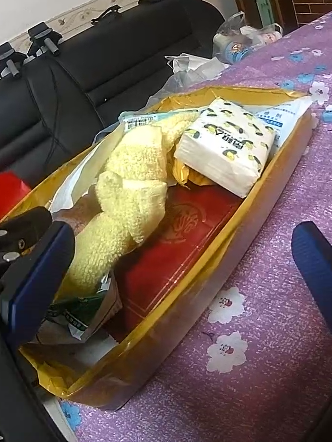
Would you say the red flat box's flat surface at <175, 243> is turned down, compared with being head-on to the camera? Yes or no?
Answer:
no
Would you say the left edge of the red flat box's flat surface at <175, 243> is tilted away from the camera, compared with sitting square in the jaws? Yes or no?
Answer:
yes
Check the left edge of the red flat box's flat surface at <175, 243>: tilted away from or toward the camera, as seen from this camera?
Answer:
away
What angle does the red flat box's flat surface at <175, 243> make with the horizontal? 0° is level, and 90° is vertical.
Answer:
1 deg
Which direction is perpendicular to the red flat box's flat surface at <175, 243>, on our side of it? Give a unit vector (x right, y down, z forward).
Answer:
(-0.32, -0.64, -0.70)
